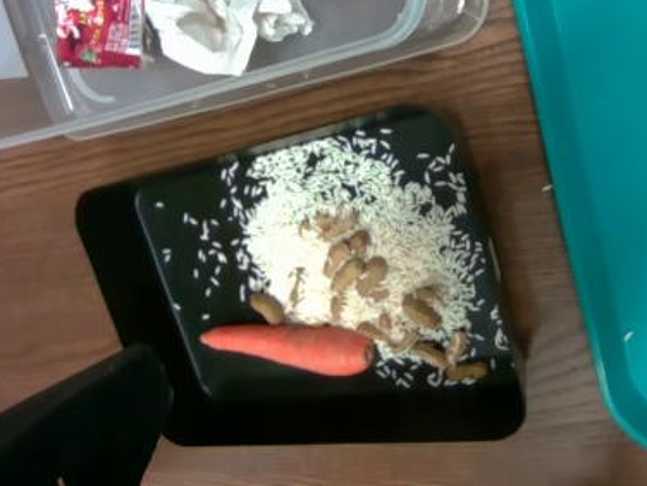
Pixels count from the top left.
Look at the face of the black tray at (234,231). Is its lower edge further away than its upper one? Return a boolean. true
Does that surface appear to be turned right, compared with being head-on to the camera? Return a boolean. false
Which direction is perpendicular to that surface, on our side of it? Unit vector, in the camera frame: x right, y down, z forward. (-0.49, 0.33, -0.80)
